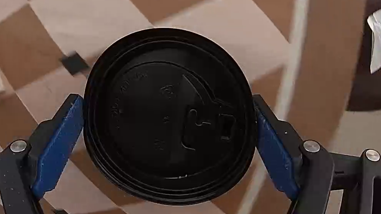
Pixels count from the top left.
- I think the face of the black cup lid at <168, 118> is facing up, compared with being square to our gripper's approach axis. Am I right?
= yes
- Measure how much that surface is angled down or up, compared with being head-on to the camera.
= down by 14°
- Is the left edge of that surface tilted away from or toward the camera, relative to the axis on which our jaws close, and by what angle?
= away from the camera by 5°
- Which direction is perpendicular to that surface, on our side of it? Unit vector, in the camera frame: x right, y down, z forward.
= [0.01, 0.20, -0.98]
